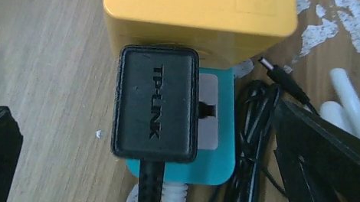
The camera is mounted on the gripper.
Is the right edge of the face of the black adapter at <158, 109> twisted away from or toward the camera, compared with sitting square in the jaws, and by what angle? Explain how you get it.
Normal (right, down, forward): x=0.11, y=-0.06, z=-0.99
Line between the fingertips: x=0.99, y=-0.02, z=0.10
Result: away by 1°
